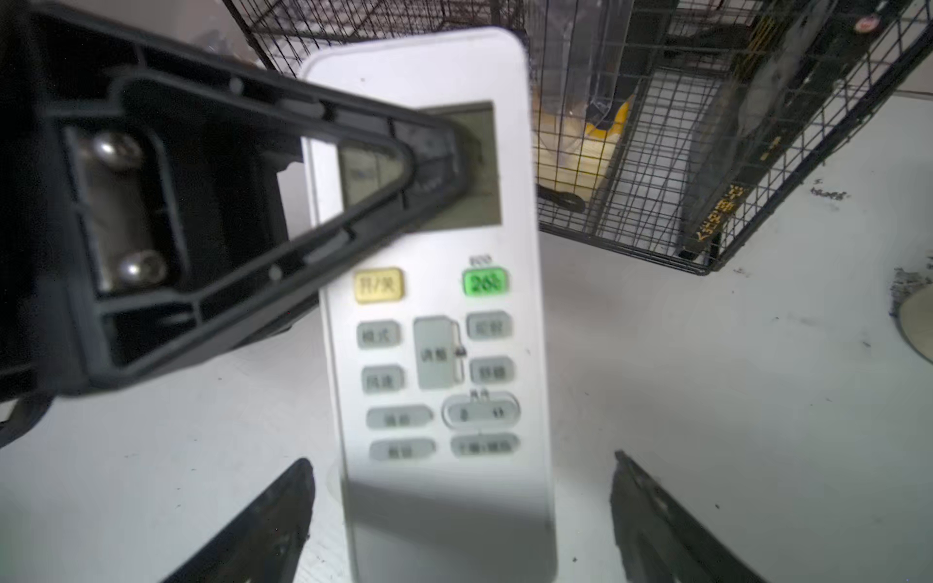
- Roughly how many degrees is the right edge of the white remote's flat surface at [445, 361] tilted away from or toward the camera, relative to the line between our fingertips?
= toward the camera by 3°
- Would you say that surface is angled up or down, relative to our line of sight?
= down
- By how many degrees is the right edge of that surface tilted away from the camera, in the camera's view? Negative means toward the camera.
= -6
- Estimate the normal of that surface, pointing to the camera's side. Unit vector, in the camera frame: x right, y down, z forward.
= x=-0.03, y=0.07, z=-1.00
